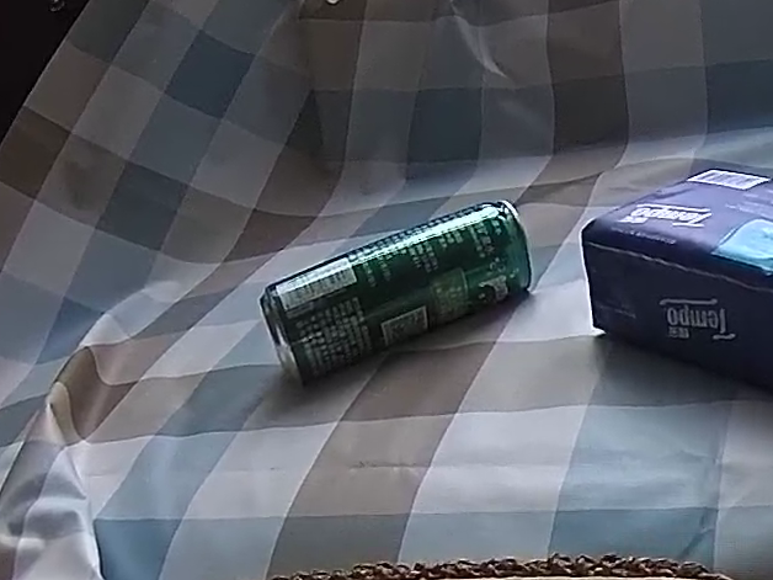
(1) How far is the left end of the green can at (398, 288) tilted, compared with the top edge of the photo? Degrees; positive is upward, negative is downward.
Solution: -23
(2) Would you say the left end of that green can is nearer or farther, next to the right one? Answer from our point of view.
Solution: nearer
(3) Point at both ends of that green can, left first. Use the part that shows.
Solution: (273, 344) and (527, 237)
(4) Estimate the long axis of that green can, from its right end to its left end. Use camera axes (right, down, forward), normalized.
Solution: (-0.92, 0.37, -0.14)
